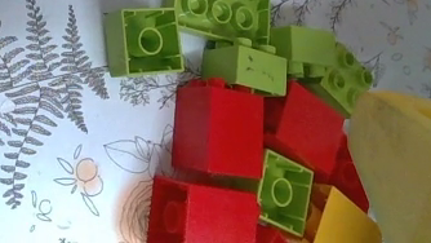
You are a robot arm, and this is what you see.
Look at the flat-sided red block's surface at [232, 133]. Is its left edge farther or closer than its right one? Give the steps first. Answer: Normal (right, down, forward): (0.57, 0.02, -0.82)
Result: closer
